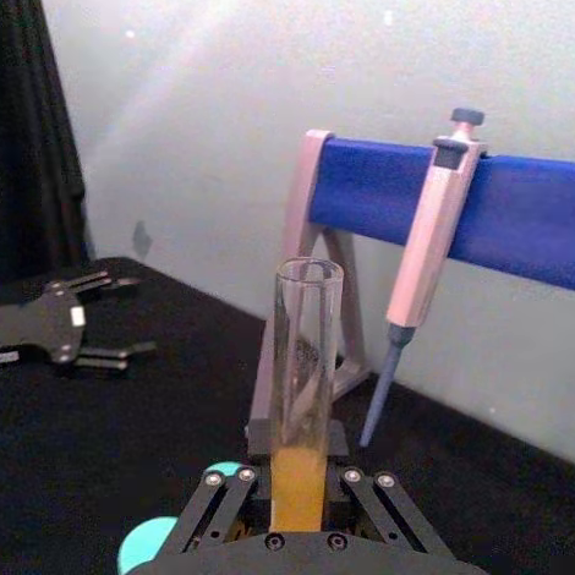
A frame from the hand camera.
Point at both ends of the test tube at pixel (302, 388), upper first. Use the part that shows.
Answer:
(309, 258) and (294, 532)
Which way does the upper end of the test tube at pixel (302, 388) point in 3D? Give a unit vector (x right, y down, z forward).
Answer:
(0.03, -0.93, -0.37)
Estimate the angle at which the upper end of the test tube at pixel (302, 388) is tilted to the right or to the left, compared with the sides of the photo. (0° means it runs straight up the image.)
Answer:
To the right by 3 degrees
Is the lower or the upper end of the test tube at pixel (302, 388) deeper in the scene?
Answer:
The lower end
